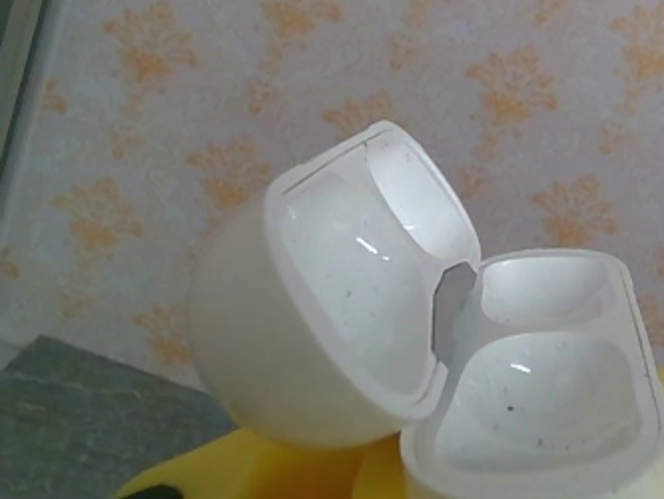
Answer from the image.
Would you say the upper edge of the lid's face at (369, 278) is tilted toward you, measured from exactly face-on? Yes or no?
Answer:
no
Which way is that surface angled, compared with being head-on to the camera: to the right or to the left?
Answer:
to the right
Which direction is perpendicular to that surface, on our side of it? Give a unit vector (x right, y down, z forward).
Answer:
x=0.70, y=-0.53, z=-0.48
